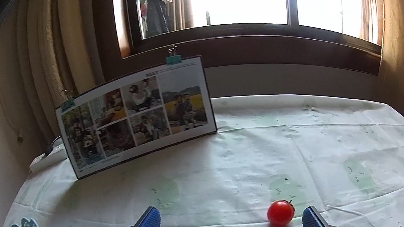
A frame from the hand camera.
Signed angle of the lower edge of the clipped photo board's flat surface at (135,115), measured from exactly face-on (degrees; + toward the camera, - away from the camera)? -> -3
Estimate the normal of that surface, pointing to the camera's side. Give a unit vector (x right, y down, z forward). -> x=0.21, y=0.05, z=-0.98
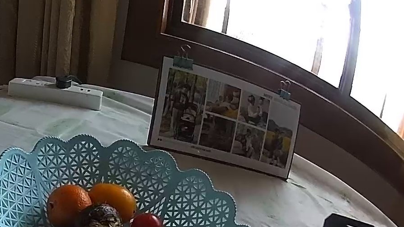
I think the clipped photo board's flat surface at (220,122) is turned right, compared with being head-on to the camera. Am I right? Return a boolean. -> True
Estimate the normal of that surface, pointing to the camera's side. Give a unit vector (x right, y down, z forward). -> x=0.38, y=0.02, z=-0.92
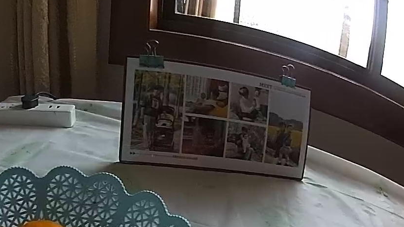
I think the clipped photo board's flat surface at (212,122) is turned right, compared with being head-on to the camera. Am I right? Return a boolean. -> True
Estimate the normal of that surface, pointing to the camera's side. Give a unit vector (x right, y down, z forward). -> x=0.31, y=0.00, z=-0.95
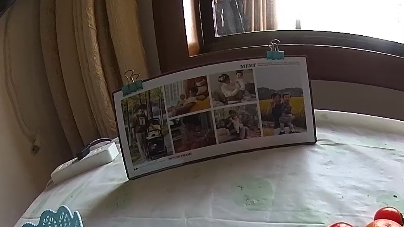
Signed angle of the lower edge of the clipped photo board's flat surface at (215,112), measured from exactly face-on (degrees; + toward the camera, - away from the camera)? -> 5
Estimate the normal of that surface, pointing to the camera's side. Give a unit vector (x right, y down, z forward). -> x=-0.09, y=-0.08, z=-0.99
